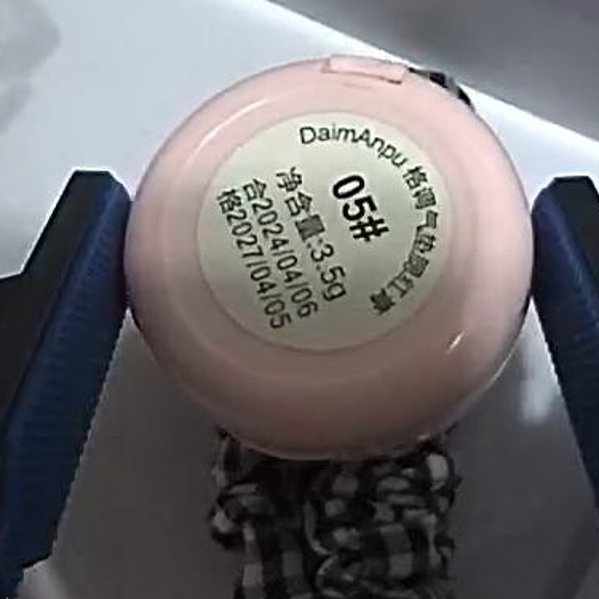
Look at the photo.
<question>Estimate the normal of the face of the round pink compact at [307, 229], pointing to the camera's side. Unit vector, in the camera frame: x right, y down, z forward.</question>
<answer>x=-0.18, y=-0.24, z=-0.95</answer>
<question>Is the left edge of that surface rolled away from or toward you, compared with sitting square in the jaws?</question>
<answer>Away from me.</answer>
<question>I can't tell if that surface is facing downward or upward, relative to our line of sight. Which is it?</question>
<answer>Upward.</answer>
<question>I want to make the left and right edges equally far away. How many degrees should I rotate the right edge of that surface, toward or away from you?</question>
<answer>Turn it 10 deg away from me.</answer>
